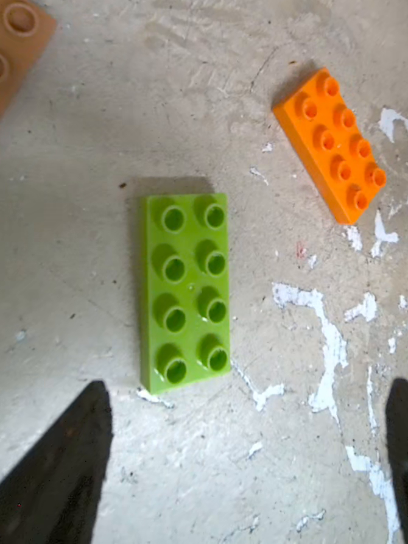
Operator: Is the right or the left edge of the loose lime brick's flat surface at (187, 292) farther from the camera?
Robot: The right edge
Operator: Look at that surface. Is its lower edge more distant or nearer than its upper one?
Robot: More distant
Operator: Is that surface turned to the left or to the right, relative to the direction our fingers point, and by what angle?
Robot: To the right by 36°
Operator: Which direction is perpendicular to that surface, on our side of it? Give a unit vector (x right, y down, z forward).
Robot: x=0.44, y=0.16, z=-0.88
